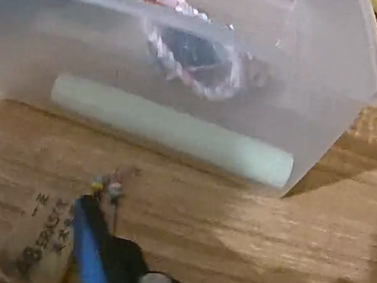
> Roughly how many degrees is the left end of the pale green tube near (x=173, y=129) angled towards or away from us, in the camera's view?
0°
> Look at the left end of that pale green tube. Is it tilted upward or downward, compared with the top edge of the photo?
up
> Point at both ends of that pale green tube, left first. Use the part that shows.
(x=53, y=85) and (x=290, y=176)
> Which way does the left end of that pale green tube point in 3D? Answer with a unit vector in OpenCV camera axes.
x=-0.93, y=-0.36, z=-0.05
